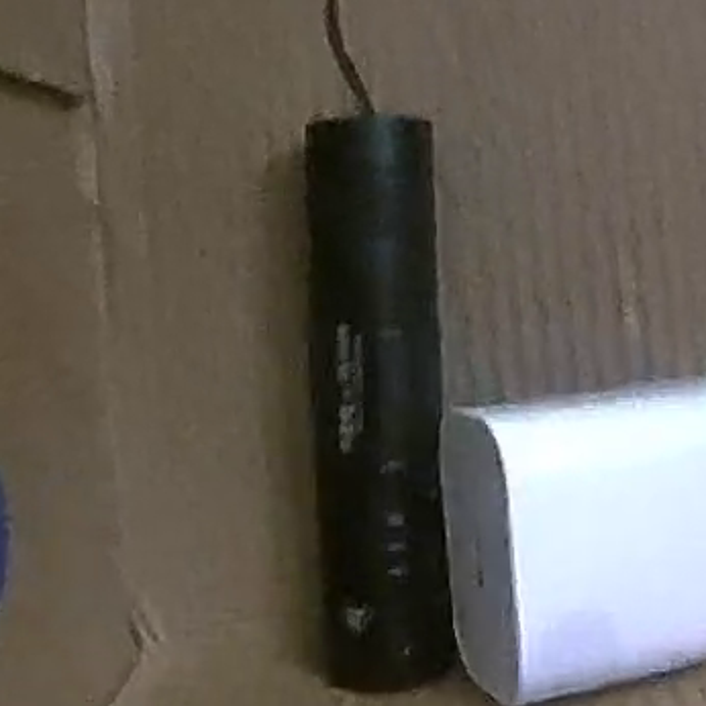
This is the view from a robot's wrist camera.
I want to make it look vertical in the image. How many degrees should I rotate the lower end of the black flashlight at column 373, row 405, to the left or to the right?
Turn it to the left by 3°.
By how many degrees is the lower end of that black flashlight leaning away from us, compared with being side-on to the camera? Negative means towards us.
5
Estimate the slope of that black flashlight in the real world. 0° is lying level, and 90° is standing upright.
11°.
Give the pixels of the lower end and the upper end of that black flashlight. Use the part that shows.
column 392, row 692 and column 359, row 115
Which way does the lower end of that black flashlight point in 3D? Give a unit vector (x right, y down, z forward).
x=0.05, y=1.00, z=0.04
